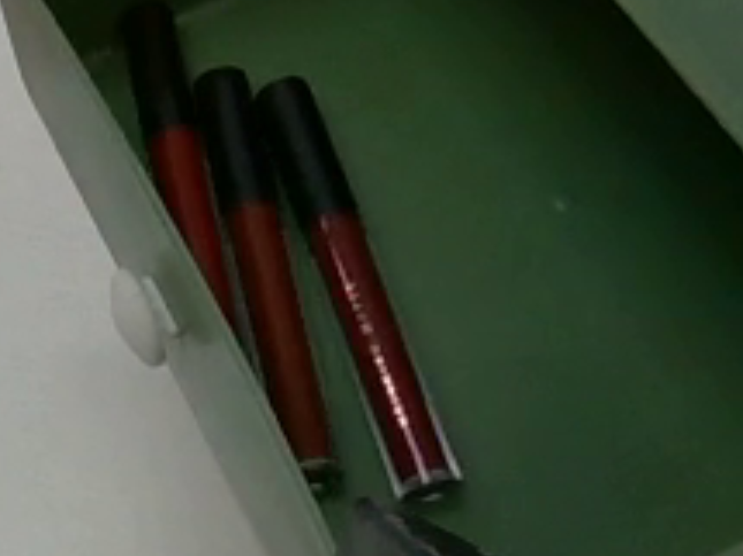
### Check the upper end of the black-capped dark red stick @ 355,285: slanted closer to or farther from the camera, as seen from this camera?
Farther from the camera

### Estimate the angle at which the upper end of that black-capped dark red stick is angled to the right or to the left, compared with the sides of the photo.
To the left by 20 degrees

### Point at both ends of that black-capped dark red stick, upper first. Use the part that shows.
279,80 and 432,493

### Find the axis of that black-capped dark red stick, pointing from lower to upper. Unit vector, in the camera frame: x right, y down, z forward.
(-0.31, -0.85, 0.42)

